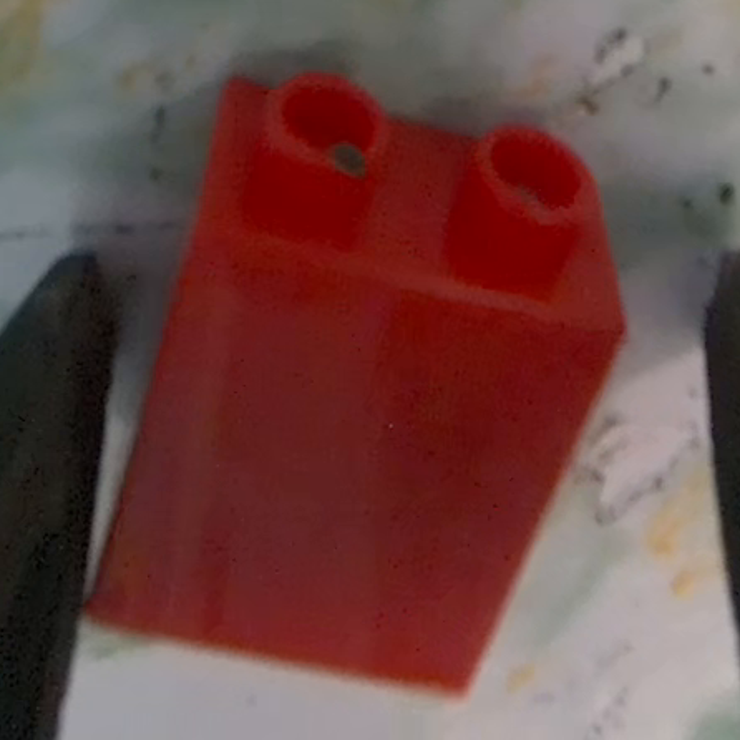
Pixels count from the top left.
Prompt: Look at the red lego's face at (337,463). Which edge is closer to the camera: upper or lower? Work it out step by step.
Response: Normal (right, down, forward): [0.03, 0.72, -0.69]
Result: upper

